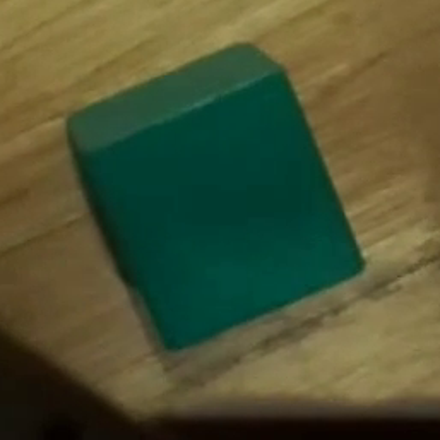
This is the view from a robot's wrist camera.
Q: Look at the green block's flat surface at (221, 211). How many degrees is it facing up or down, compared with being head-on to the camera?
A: 17 degrees down
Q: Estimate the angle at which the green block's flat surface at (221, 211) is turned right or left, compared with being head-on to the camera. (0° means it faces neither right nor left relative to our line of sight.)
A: 12 degrees right
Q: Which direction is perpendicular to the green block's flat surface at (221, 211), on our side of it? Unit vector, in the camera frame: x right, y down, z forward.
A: (0.19, 0.29, -0.94)
